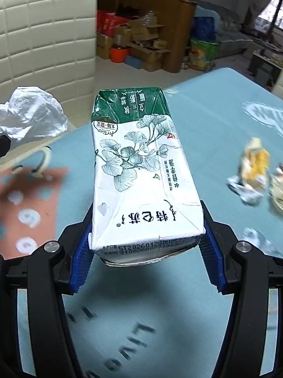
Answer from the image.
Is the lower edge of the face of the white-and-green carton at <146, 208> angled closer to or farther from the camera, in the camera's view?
Closer to the camera.
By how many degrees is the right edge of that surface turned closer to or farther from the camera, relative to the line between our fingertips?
Farther from the camera by 5 degrees.
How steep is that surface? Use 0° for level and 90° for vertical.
4 degrees.
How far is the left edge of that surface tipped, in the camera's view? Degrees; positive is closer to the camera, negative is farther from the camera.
6
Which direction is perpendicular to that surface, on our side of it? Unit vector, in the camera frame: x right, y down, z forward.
[0.07, -0.57, -0.82]
